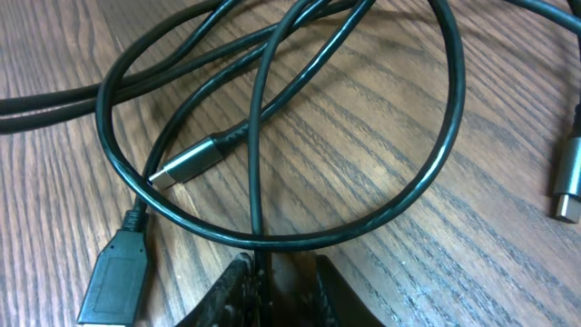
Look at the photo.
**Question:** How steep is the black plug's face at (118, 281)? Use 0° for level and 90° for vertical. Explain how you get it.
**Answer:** Normal (right, down, forward): x=0.09, y=-0.42, z=-0.90
Up: x=-0.09, y=-0.38, z=-0.92
Result: 11 degrees

